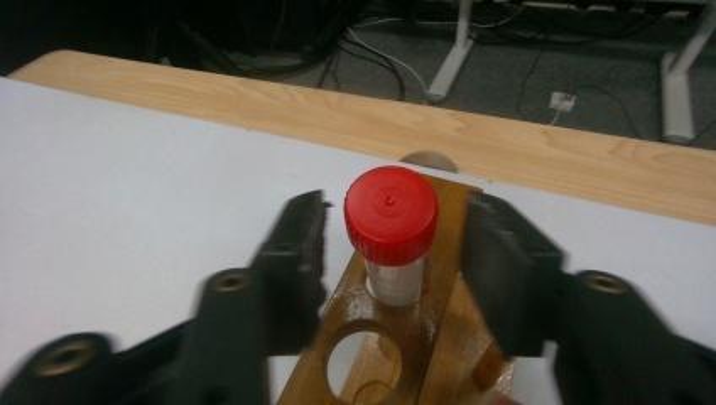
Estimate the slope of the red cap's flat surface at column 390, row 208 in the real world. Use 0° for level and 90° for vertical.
9 degrees
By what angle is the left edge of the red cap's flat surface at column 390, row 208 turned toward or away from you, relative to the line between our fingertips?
away by 4 degrees
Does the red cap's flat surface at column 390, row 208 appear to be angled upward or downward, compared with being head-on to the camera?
up
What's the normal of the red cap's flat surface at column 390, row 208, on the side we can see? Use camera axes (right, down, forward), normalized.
x=-0.07, y=-0.51, z=-0.86
